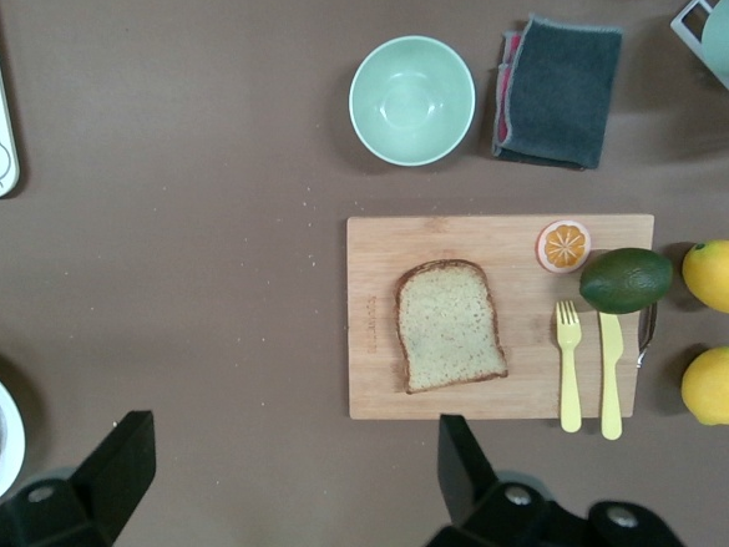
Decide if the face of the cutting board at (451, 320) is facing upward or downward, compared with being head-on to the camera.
downward
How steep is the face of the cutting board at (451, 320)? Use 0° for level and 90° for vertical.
1°
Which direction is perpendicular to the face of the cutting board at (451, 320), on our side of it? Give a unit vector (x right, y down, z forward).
x=0.03, y=0.24, z=-0.97
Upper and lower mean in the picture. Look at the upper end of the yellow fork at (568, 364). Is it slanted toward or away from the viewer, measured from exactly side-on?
toward the viewer
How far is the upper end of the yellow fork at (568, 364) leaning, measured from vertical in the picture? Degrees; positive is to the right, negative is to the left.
-1
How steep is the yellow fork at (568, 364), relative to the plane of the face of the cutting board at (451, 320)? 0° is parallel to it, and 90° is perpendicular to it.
3°
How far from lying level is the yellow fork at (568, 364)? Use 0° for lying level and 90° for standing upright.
3°
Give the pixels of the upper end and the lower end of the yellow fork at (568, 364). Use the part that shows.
(567, 300) and (570, 432)
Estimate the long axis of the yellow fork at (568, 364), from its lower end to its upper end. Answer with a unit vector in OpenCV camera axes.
x=-0.13, y=-0.95, z=-0.29
